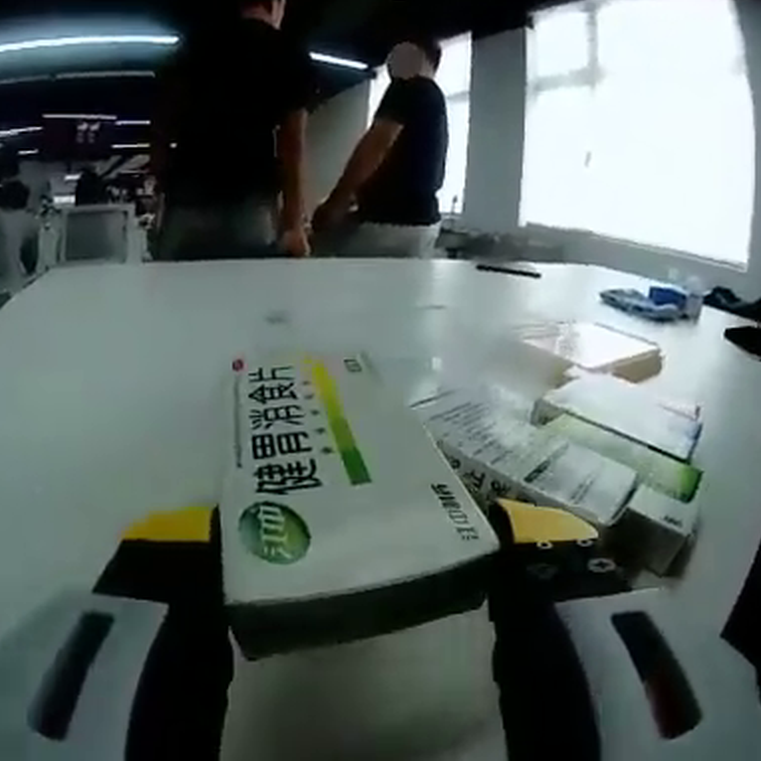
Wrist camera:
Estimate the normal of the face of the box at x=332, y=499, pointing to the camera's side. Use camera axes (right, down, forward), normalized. [0.03, -0.85, -0.53]
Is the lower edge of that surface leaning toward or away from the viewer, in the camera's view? toward
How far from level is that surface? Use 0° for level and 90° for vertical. 8 deg
